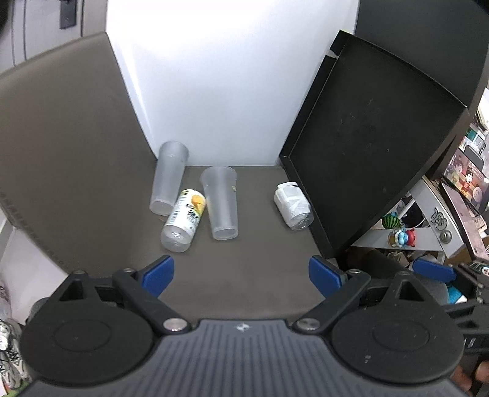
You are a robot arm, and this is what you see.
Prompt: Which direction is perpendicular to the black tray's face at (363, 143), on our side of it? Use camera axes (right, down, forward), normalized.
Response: (-0.94, -0.03, -0.35)

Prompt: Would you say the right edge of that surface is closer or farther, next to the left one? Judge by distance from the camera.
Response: closer

